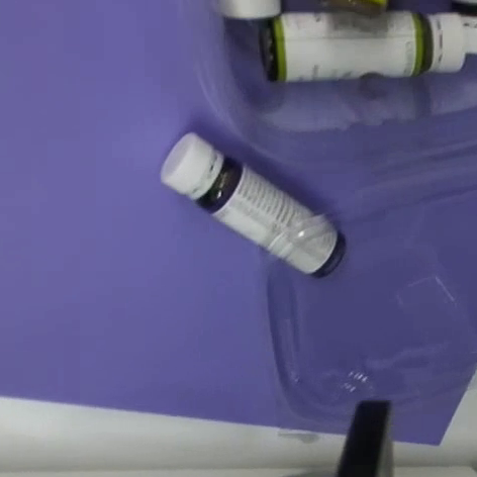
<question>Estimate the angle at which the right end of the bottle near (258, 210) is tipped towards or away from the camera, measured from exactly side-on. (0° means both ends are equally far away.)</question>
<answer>22 degrees away from the camera</answer>
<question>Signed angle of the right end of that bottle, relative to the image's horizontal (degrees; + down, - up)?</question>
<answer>34</answer>
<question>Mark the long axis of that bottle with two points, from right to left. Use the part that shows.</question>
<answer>(338, 264) and (170, 151)</answer>
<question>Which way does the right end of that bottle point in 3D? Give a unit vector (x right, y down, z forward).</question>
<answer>(0.79, 0.50, 0.36)</answer>
